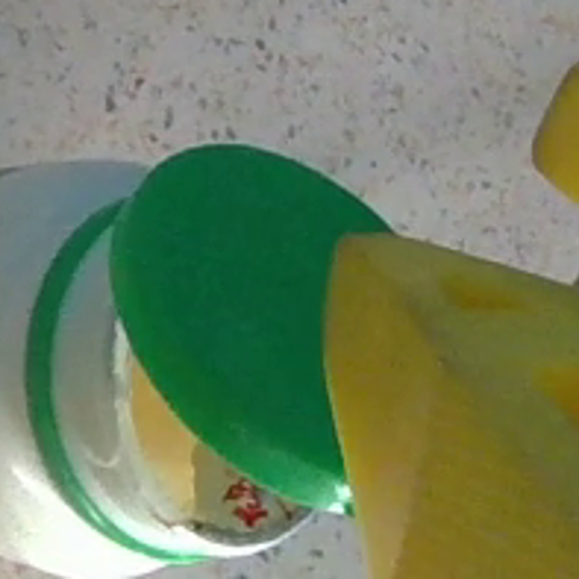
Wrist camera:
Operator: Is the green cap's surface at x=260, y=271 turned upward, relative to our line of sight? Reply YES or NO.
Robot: YES
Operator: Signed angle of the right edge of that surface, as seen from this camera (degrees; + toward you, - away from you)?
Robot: -36
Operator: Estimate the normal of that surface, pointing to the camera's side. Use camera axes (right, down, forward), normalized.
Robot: x=0.55, y=-0.39, z=-0.74
